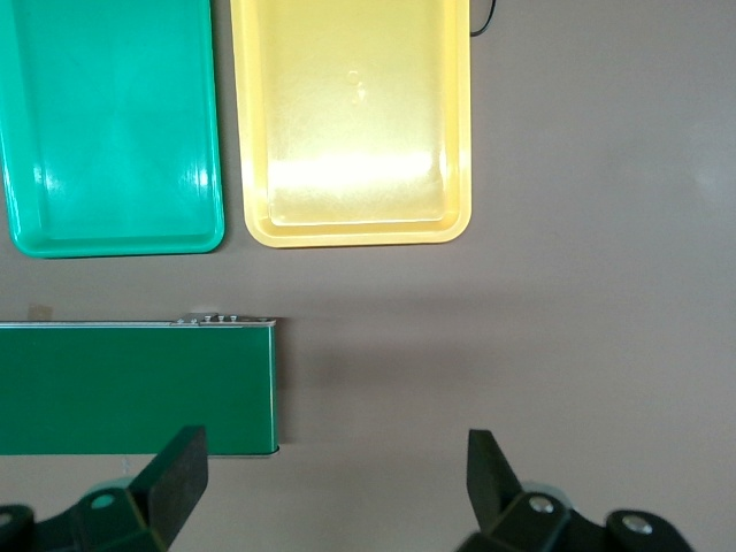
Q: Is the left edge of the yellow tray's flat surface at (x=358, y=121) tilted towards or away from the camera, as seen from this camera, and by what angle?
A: Away by 1°
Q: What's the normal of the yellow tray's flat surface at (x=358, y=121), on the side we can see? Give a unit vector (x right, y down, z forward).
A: x=0.00, y=0.13, z=-0.99
